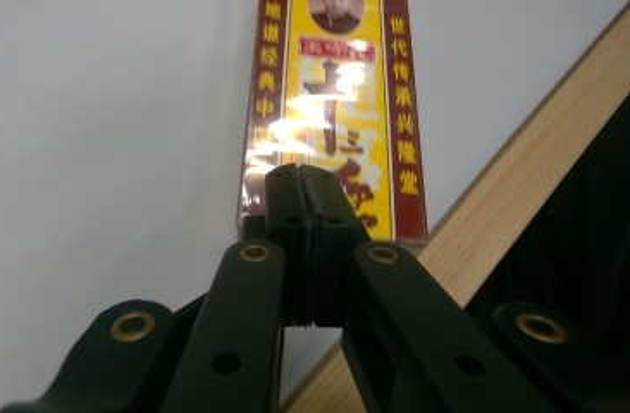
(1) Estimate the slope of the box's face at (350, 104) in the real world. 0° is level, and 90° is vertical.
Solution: 3°
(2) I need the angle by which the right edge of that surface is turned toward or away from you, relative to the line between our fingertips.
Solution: away from me by 5°
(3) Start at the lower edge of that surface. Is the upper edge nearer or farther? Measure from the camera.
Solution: farther
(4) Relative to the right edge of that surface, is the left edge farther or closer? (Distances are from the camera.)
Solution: closer
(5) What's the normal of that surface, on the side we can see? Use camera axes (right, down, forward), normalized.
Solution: (0.20, -0.31, -0.93)
